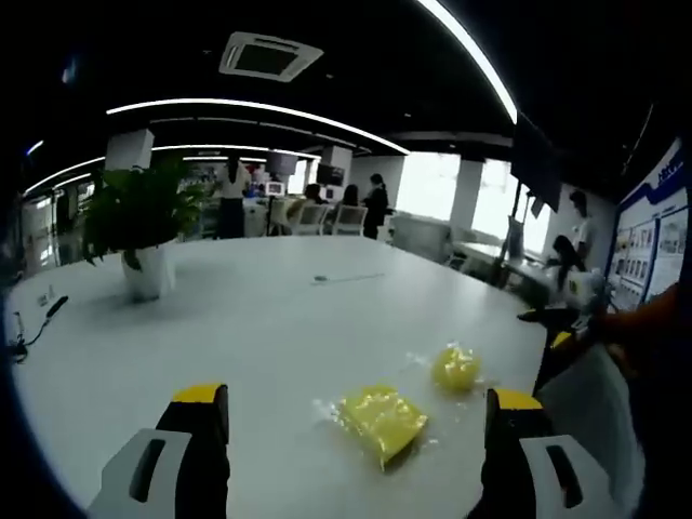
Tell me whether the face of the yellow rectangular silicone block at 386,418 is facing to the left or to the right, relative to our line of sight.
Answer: right
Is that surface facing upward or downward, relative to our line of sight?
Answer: up
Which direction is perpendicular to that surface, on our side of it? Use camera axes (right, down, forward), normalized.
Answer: (0.17, -0.94, -0.31)
